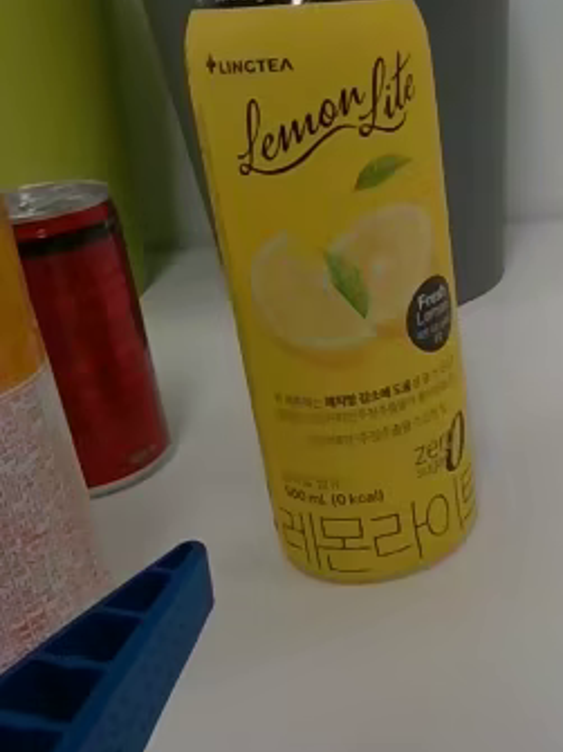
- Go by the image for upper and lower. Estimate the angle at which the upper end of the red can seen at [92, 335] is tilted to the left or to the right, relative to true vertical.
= left by 2 degrees
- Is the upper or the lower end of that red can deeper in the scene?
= lower
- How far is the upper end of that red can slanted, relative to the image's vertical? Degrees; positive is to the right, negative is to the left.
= -17
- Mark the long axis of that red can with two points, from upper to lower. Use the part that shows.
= [47, 183] and [136, 483]
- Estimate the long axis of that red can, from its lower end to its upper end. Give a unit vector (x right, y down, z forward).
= [-0.20, -0.89, -0.40]
